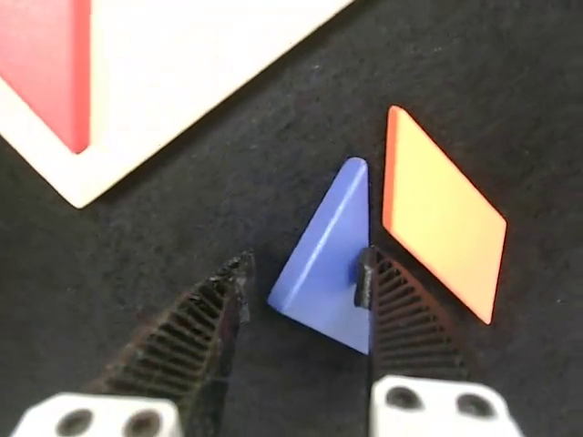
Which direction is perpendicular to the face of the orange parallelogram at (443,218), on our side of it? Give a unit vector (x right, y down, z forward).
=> (0.26, 0.26, -0.93)
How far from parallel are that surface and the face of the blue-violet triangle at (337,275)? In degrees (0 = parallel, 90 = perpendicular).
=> 10 degrees.
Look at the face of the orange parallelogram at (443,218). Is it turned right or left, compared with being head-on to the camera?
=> Right.
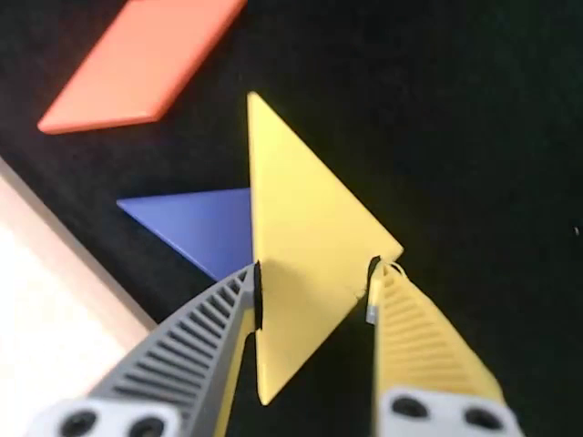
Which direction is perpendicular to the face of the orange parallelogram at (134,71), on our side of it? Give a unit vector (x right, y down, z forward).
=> (0.10, 0.08, -0.99)
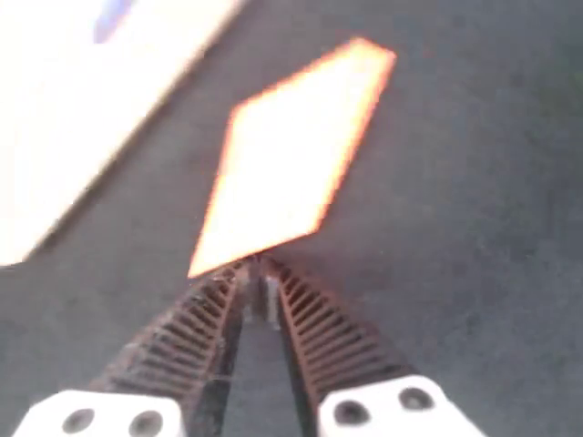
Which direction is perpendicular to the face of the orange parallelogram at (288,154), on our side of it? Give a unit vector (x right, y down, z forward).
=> (0.05, 0.39, -0.92)
